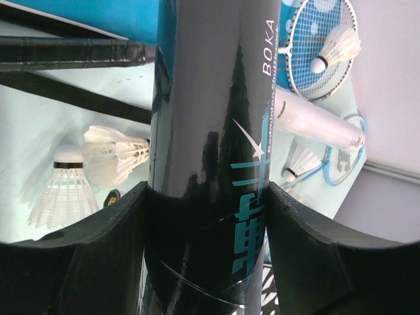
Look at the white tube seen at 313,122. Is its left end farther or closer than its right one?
closer

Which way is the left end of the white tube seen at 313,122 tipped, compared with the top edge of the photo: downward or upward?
up

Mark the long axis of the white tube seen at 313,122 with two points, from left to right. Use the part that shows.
268,102 and 363,144

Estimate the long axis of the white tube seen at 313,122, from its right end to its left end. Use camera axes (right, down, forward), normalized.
(-0.74, -0.11, -0.67)

